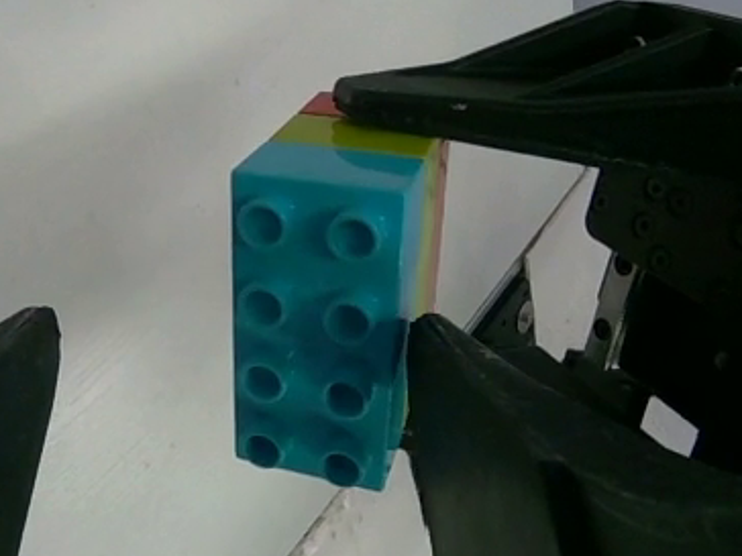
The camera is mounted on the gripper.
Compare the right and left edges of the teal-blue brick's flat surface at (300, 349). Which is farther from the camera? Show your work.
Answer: Normal (right, down, forward): (-0.19, 0.41, -0.89)
Result: left
